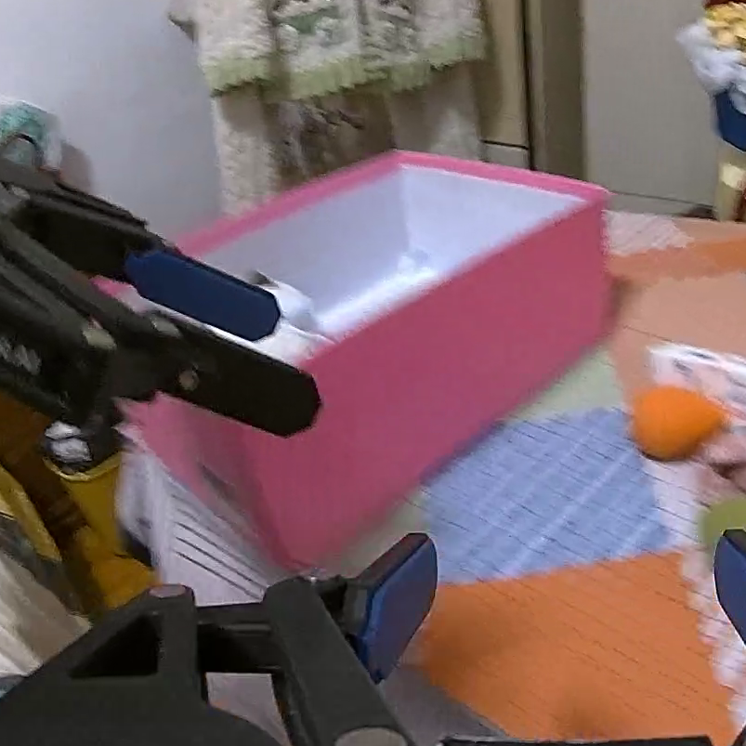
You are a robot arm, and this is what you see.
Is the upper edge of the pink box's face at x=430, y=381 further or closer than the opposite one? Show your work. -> Normal (right, down, forward): x=0.65, y=0.31, z=-0.69
Result: Closer
